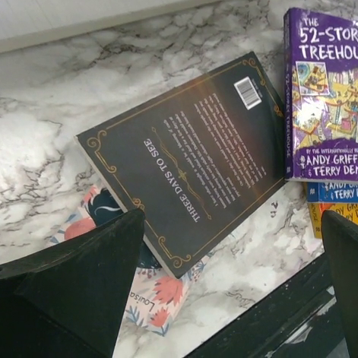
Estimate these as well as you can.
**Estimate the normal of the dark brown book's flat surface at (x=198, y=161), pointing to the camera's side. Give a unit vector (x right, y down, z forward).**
(0.36, -0.09, -0.93)

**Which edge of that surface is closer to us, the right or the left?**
The left edge

